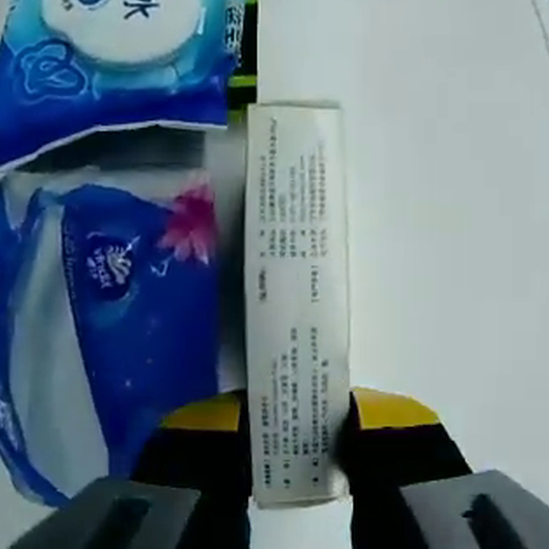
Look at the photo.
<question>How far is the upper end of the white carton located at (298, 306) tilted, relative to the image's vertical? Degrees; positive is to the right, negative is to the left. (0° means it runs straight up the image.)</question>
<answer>1</answer>
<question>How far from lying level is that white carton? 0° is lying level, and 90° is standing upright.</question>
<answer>2°</answer>
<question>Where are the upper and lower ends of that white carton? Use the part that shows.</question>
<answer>(301, 102) and (296, 508)</answer>
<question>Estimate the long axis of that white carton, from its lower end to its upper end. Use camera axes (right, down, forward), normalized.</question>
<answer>(0.02, -1.00, 0.01)</answer>
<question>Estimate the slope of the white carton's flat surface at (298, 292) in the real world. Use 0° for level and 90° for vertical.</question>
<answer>5°</answer>
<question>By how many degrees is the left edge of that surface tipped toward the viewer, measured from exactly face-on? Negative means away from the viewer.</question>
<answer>5</answer>
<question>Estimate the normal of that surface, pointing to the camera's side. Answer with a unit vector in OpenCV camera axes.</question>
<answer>(0.02, 0.03, -1.00)</answer>
